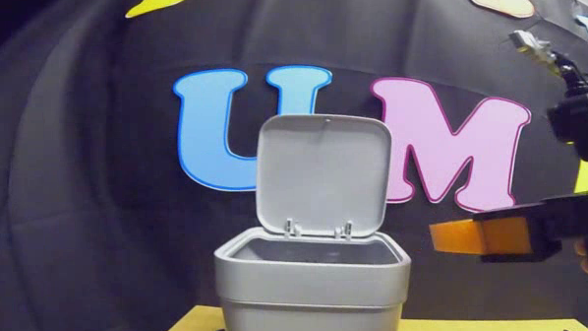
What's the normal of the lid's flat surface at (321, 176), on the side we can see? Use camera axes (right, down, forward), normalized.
[-0.05, -0.01, -1.00]
